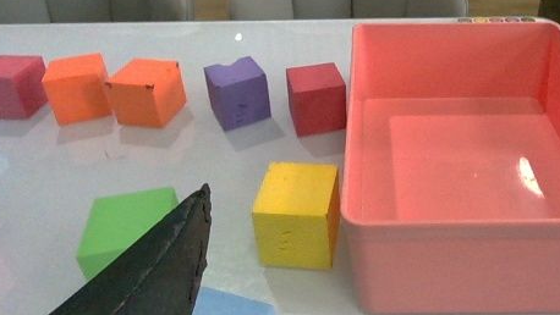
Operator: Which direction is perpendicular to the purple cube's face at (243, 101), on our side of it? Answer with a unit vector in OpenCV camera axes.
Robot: [0.40, 0.56, -0.73]
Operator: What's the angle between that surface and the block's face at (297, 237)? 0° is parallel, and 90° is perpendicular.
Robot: 36°
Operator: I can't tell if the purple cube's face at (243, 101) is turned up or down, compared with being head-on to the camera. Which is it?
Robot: down
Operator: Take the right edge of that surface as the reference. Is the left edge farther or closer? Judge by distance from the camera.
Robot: closer
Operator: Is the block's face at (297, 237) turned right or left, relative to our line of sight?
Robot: left
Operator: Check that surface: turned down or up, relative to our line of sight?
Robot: down
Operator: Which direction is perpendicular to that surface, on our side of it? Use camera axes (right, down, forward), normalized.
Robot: [-0.21, 0.61, -0.77]
